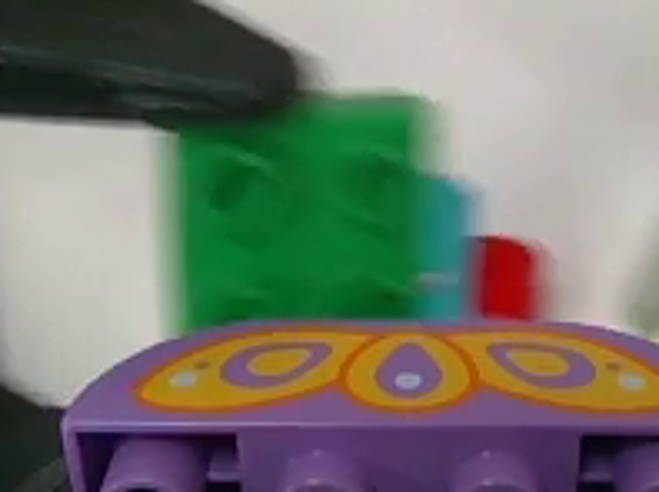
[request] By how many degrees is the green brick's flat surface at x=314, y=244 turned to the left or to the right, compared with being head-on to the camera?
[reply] 5° to the left
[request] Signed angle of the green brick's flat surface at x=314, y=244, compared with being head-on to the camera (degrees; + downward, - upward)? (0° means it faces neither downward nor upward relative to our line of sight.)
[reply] 12
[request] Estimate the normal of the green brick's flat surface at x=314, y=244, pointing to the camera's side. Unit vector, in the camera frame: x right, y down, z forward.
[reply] x=-0.07, y=0.21, z=-0.98
